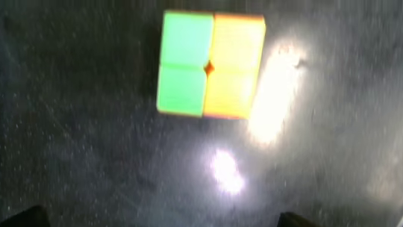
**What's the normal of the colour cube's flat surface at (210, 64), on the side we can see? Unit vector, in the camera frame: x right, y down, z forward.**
[0.05, 0.16, -0.99]

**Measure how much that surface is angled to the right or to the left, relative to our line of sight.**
To the right by 5 degrees

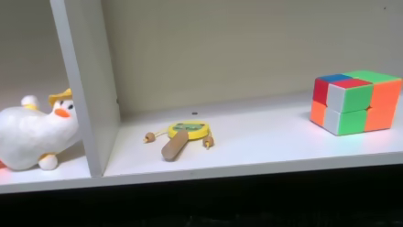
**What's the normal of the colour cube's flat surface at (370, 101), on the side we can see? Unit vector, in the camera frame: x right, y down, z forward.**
[0.16, 0.37, -0.92]

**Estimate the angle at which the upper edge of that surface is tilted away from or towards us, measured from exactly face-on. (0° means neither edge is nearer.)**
Towards us by 25 degrees

